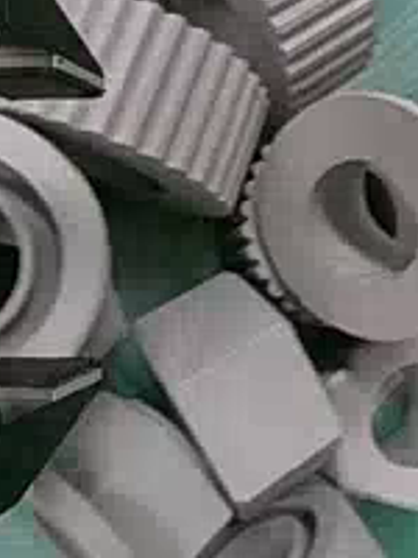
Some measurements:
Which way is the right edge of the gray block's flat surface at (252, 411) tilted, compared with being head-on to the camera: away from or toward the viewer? Away from the viewer.
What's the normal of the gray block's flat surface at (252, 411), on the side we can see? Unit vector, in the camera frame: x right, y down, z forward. [0.13, -0.03, -0.99]
